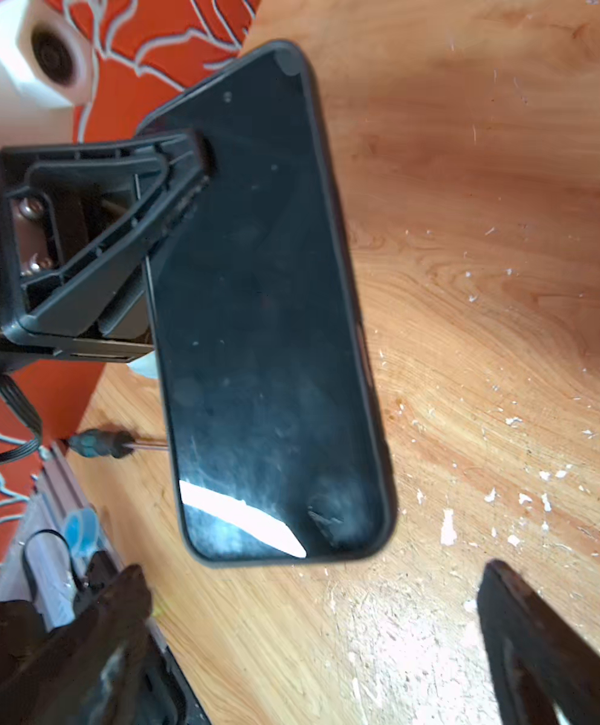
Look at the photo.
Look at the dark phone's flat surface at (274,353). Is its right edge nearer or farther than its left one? nearer
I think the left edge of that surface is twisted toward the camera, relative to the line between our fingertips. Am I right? no
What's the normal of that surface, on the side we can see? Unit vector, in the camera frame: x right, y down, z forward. (-0.48, -0.03, -0.88)
